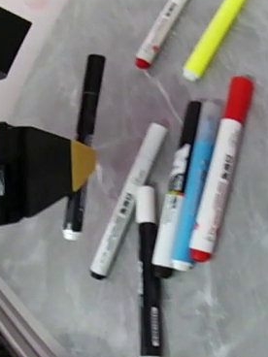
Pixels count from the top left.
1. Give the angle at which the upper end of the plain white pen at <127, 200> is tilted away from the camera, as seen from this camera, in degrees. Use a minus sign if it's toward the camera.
-5
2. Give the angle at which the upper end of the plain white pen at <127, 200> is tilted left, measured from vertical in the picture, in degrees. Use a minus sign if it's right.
-23
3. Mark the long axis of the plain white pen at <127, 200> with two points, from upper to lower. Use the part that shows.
<159, 124> and <96, 277>
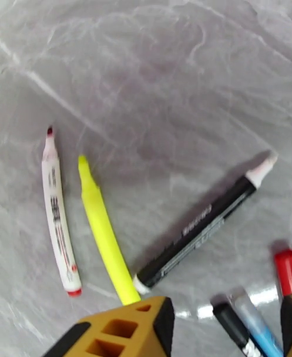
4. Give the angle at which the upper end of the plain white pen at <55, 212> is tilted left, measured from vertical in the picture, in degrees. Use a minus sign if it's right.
8
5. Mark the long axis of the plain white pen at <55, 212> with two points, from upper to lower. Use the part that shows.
<50, 127> and <75, 296>
